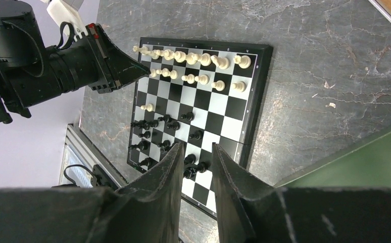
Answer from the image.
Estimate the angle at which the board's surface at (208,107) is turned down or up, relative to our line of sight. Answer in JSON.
{"direction": "down", "degrees": 1}
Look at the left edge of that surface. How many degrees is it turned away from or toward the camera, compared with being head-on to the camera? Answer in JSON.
{"direction": "away", "degrees": 35}
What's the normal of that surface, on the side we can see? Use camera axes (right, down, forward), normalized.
[-0.62, 0.06, -0.78]
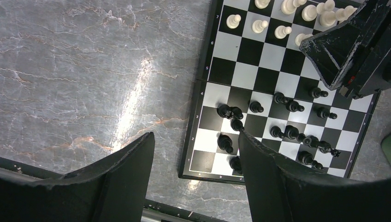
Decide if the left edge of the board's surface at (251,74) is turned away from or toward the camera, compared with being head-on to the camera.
toward
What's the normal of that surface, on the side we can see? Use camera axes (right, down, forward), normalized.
[0.11, 0.21, -0.97]
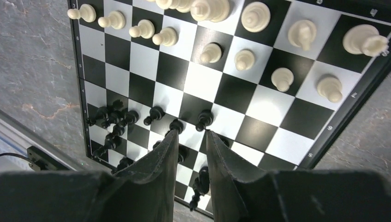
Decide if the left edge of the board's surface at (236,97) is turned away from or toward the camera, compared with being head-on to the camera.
away
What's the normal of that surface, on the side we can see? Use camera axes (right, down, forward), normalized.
[-0.34, 0.45, -0.83]
